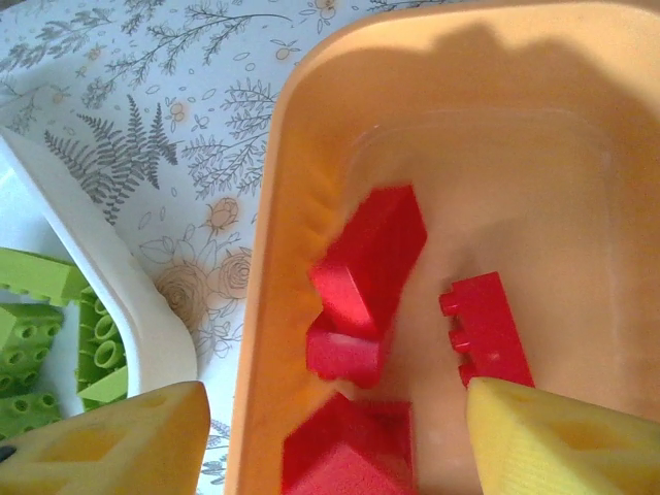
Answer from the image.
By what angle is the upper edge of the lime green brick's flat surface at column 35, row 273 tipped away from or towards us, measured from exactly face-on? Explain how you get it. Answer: Normal (right, down, forward): [-0.24, -0.17, -0.96]
Result: away by 11°
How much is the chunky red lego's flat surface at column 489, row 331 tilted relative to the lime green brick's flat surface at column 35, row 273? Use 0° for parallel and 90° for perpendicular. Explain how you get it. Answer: Normal (right, down, forward): [-0.26, -0.18, -0.95]
Other normal: [-0.24, -0.17, -0.96]
Result: 1°
